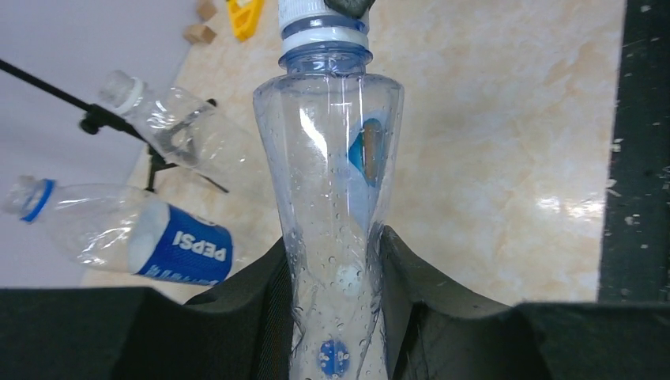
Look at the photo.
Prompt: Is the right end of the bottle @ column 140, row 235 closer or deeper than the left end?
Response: Deeper.

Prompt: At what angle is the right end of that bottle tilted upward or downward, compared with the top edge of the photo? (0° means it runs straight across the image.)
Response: Downward by 16 degrees.

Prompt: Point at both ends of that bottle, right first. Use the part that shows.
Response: column 243, row 264 and column 5, row 198

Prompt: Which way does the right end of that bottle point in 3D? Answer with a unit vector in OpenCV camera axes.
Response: x=0.62, y=0.37, z=0.69

